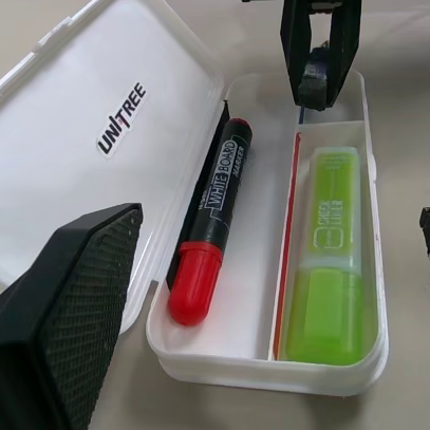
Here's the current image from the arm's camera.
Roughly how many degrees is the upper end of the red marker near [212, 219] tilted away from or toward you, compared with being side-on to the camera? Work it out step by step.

Ends: upper [241, 119]; lower [181, 324]
Axis, lower to upper (right, down, forward): (0.22, -0.77, 0.60)
Result: 39° away.

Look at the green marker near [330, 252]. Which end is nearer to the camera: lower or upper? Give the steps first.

Ends: upper [339, 146]; lower [320, 364]
Axis, lower to upper (right, down, forward): (0.26, -0.75, 0.61)
Result: Lower.

